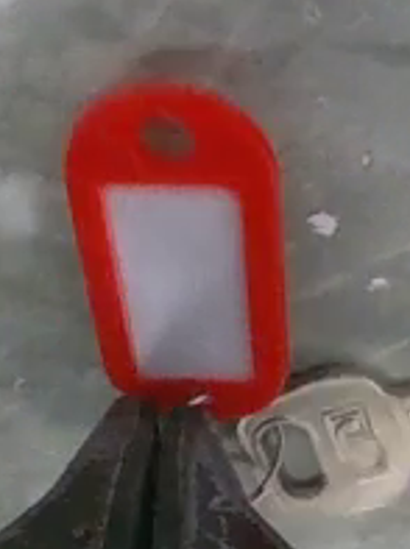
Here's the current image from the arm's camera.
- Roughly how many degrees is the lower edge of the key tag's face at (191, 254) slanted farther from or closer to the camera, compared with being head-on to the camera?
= 34° farther
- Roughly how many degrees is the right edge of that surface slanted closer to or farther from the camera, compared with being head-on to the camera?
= 3° closer
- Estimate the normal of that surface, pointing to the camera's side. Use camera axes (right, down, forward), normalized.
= (-0.04, 0.57, -0.82)
